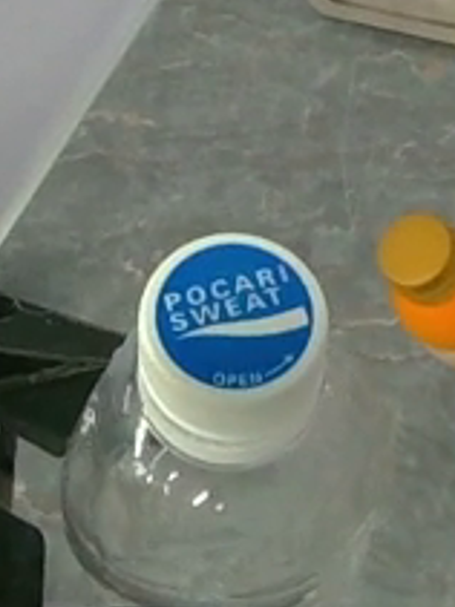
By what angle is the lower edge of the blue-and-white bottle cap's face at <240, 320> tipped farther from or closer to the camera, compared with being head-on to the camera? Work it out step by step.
Normal (right, down, forward): [-0.01, -0.35, -0.94]
Result: 19° closer to the camera
